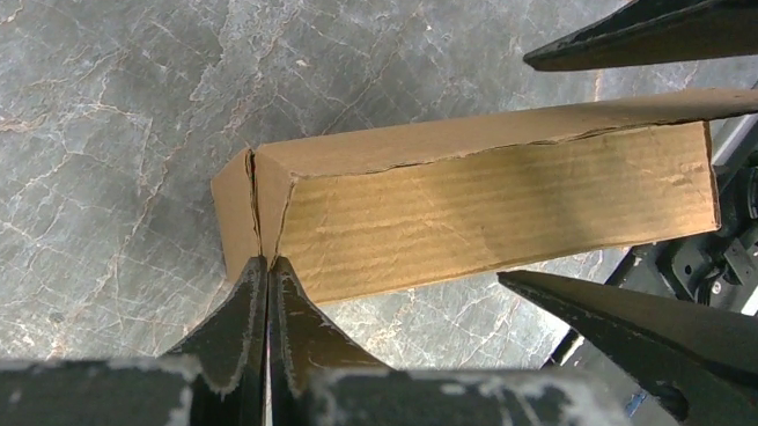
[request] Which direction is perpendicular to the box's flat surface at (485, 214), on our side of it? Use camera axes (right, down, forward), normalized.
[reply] [0.40, -0.03, -0.92]
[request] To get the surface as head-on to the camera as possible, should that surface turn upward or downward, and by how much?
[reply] Turn it down by 2°
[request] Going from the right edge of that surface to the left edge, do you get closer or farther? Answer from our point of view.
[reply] Closer
